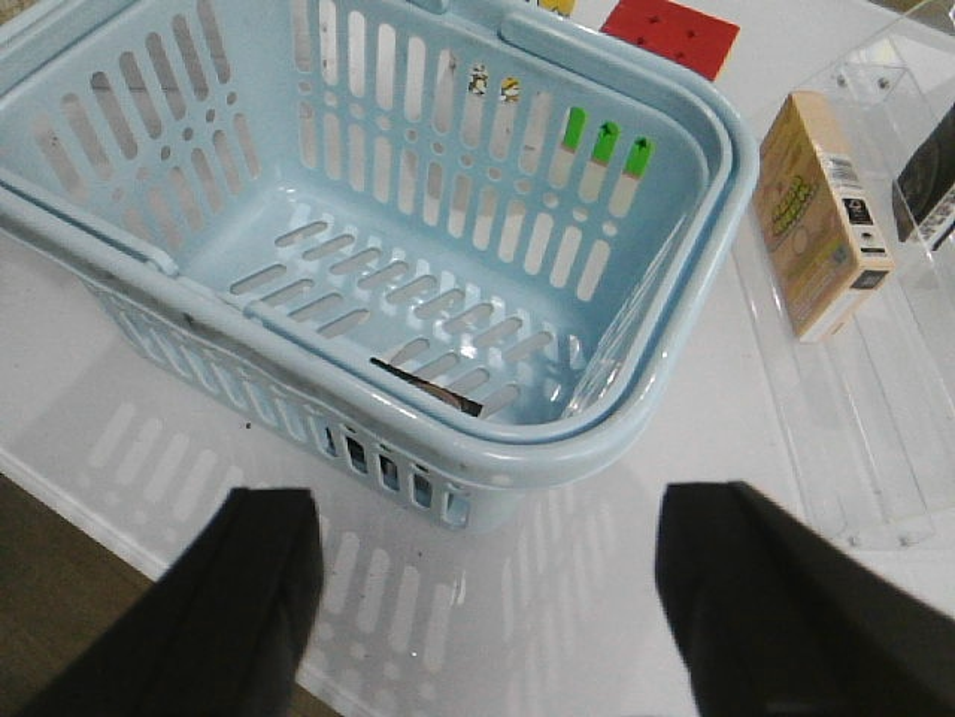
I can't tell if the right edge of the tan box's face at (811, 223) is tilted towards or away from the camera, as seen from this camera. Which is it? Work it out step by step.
Normal (right, down, forward): [-0.99, -0.02, -0.12]
Result: towards the camera
